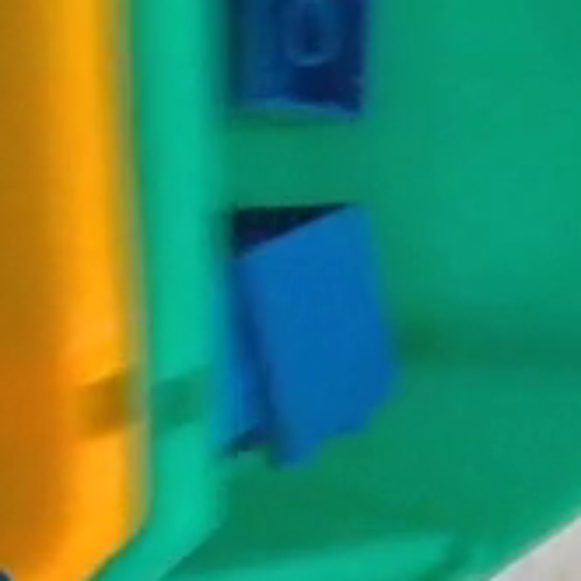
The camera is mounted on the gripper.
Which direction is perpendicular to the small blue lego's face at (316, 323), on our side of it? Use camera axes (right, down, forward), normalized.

(0.75, 0.03, -0.66)

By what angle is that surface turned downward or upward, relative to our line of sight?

Down by 4°

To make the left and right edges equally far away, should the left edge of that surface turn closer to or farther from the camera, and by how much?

Turn it farther from the camera by 50°

